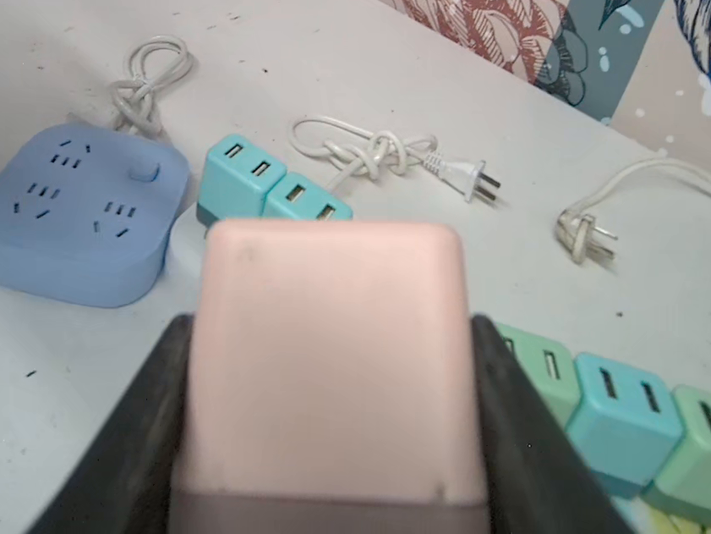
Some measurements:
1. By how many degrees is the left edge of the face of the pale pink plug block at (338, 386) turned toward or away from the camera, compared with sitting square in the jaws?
4° away from the camera
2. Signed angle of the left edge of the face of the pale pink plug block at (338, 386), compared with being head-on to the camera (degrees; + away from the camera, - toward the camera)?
3
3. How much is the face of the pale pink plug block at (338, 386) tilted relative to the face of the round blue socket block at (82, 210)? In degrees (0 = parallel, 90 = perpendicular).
38°
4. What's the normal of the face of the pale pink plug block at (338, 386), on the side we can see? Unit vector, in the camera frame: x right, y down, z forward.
x=-0.02, y=-0.16, z=-0.99
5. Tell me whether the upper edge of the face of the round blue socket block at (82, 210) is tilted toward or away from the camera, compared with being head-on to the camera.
away from the camera
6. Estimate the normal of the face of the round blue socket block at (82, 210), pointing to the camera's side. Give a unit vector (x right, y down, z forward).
x=0.26, y=-0.66, z=-0.70
